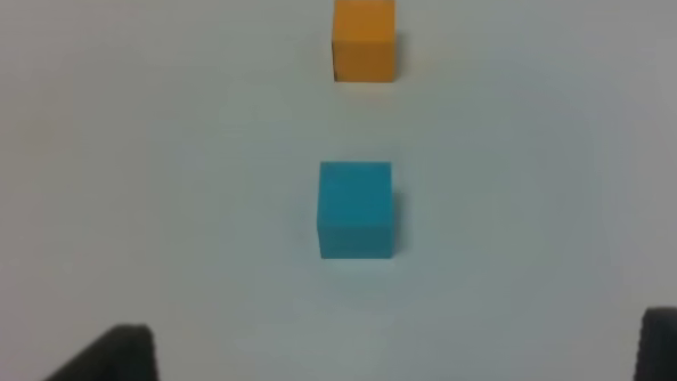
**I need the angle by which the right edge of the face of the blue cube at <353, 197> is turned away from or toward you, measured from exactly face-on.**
1 deg away

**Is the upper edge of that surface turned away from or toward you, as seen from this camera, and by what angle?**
30 deg away

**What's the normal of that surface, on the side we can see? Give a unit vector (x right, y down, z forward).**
x=-0.01, y=-0.50, z=-0.86

